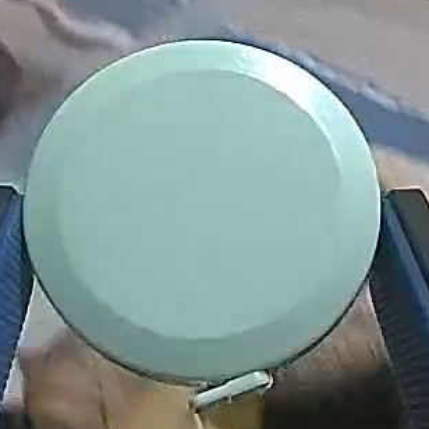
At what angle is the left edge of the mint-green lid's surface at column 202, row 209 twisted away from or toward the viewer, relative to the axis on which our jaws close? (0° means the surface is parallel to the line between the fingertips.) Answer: away by 4°
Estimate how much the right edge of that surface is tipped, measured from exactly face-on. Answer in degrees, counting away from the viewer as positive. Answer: -3
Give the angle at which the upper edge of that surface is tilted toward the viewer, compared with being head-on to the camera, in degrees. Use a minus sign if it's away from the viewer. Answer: -17
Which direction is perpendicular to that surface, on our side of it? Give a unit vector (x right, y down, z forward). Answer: (-0.05, -0.29, -0.96)
